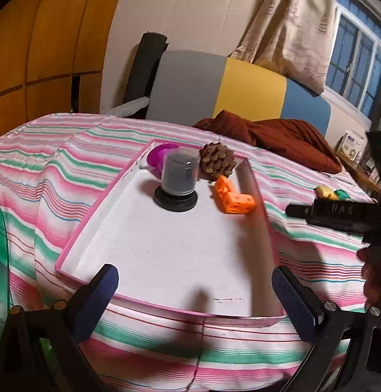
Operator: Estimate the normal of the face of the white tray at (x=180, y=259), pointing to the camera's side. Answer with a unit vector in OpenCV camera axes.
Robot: [0.16, -0.79, -0.59]
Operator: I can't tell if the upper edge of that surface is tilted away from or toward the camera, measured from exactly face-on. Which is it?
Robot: Away from the camera.
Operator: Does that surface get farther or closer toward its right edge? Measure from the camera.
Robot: Farther.
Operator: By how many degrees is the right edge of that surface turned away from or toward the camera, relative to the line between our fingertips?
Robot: Away from the camera by 9 degrees.
